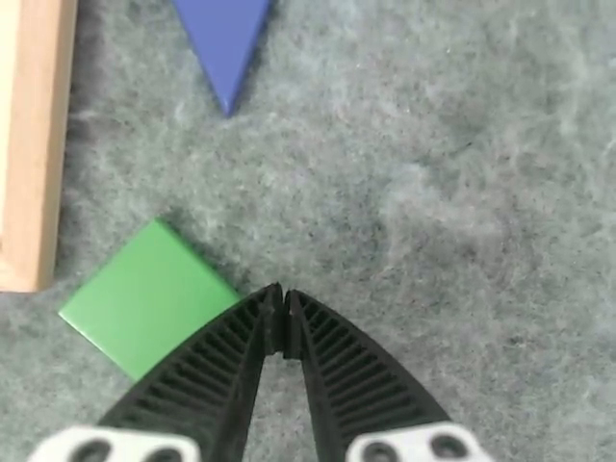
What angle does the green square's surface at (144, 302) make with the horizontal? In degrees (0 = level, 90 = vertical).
3 degrees.
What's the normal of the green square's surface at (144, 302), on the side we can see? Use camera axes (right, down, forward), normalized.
[0.10, 0.03, -0.99]
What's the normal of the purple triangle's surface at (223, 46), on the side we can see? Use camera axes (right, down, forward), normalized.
[0.16, 0.13, -0.98]
